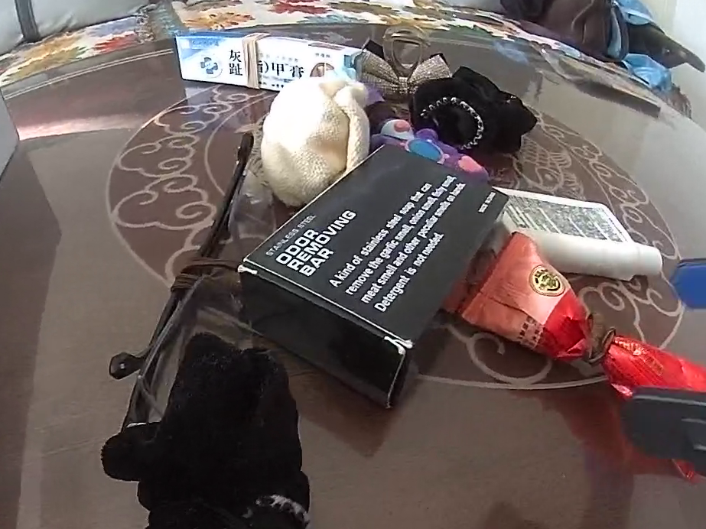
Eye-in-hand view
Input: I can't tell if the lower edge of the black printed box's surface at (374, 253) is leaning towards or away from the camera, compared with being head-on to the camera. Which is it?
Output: towards
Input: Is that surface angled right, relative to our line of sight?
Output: yes
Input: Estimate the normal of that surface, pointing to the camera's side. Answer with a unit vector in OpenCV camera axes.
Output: (0.11, -0.73, -0.67)
